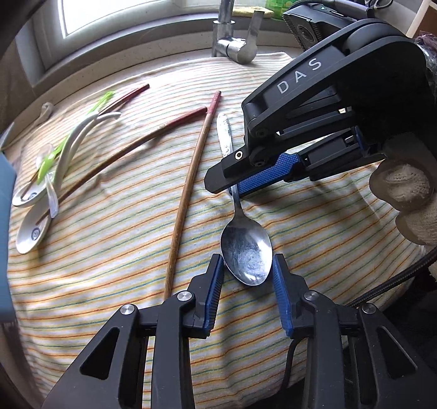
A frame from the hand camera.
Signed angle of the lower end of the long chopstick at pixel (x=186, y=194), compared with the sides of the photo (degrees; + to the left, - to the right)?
14
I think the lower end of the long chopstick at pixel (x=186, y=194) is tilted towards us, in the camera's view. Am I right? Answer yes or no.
Yes.
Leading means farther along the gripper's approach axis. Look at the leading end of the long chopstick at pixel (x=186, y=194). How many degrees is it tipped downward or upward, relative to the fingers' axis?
51° up.
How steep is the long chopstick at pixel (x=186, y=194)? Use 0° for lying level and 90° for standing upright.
0°.
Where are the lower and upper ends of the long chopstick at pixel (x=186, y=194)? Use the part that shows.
(x=166, y=300) and (x=219, y=91)
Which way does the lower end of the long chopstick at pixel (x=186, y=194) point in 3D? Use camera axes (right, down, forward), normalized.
(-0.15, 0.90, -0.41)
